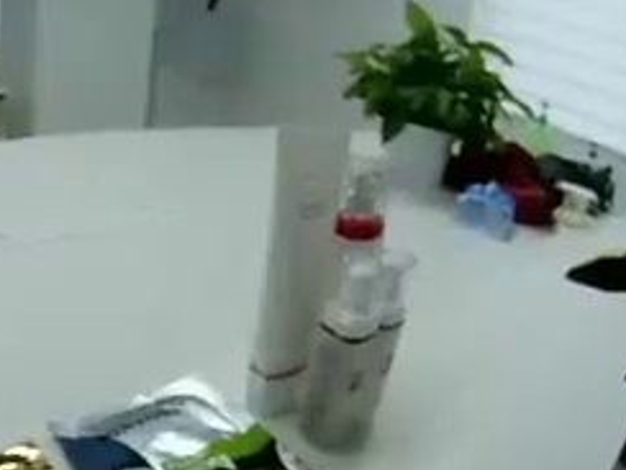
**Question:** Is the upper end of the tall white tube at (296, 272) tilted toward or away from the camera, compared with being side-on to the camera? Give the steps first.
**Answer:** Ends: upper (315, 125); lower (271, 419)
Axis, lower to upper (right, down, forward): (0.15, -0.95, -0.28)
Result: toward

